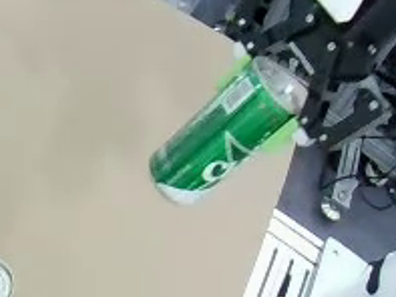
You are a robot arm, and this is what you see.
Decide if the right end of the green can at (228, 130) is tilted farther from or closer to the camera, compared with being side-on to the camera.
closer to the camera

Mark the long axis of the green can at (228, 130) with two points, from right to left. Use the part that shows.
(291, 67) and (162, 193)

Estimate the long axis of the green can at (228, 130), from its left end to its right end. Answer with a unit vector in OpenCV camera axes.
x=0.66, y=-0.61, z=-0.44

